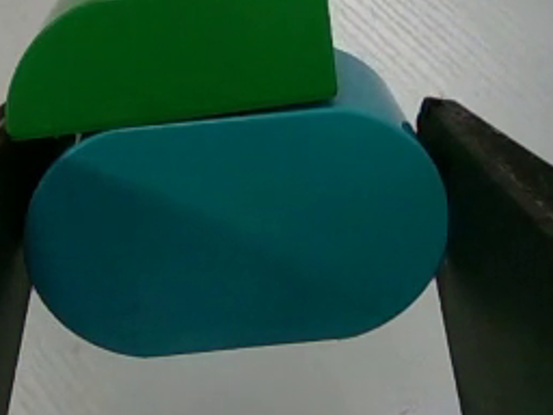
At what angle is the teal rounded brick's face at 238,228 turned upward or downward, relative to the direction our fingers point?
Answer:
35 degrees up
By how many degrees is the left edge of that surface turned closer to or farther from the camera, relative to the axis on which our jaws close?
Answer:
2 degrees closer
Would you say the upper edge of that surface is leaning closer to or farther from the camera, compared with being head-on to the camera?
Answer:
Closer
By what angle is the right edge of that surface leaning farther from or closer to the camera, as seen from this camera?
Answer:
2 degrees farther
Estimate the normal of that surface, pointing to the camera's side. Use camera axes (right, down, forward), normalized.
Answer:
[0.07, 0.46, -0.89]
